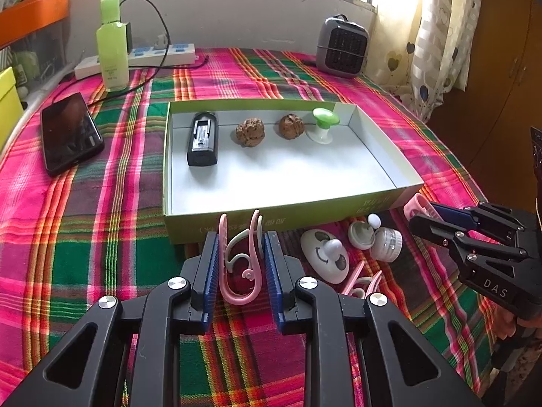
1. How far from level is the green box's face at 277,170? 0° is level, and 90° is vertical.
1°
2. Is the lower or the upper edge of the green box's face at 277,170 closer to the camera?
lower
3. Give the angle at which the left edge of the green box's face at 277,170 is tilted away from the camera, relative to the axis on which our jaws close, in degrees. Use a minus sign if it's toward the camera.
-5
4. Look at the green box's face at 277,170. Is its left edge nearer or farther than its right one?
nearer
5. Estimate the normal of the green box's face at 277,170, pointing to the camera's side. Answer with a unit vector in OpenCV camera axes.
(0.20, -0.59, -0.78)
